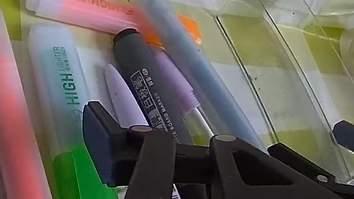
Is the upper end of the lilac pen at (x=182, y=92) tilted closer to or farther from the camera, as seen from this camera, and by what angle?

2° farther

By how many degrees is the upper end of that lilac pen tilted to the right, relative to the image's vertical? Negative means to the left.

-29

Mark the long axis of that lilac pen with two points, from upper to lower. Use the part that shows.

(x=154, y=44) and (x=207, y=140)

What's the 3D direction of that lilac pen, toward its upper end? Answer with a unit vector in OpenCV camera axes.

x=-0.49, y=-0.87, z=0.03

